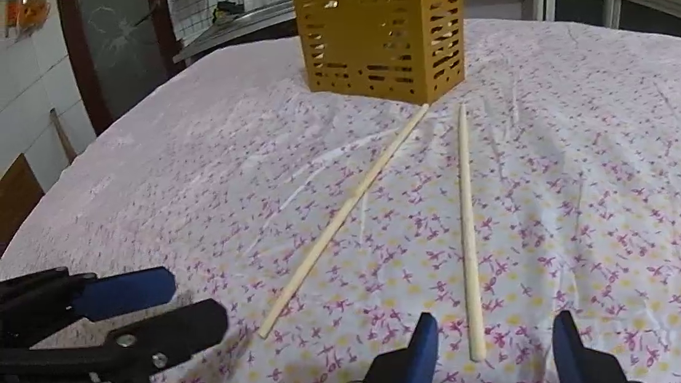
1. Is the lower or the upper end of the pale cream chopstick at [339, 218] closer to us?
The lower end
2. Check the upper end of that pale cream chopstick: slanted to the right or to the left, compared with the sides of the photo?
To the right
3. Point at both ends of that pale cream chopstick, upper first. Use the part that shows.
[428, 105] and [261, 337]
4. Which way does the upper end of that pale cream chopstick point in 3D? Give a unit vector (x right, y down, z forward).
x=0.50, y=-0.61, z=0.61
